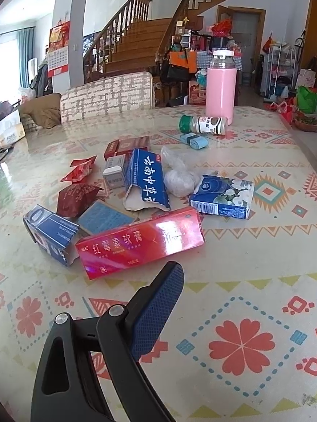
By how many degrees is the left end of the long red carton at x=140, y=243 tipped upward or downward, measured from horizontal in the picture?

17 degrees downward

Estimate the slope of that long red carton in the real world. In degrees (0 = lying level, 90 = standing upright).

1 degree

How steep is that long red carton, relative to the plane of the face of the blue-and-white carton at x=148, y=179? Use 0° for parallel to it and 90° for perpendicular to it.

16 degrees

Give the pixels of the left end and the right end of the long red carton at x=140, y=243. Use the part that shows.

x=80, y=262 and x=202, y=224

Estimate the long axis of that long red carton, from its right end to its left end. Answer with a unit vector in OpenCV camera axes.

[-0.96, 0.27, -0.01]

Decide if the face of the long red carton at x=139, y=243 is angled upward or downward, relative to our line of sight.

downward

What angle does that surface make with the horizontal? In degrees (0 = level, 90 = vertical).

59 degrees

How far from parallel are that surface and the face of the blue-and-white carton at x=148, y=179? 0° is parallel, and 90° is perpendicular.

42 degrees

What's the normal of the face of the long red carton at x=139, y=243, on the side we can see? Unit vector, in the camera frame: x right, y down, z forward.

[0.05, 0.14, -0.99]

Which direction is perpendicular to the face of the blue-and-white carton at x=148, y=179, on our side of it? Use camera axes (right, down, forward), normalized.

[0.14, -0.55, -0.82]

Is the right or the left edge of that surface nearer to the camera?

the left edge

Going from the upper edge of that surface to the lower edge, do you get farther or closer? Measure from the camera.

closer

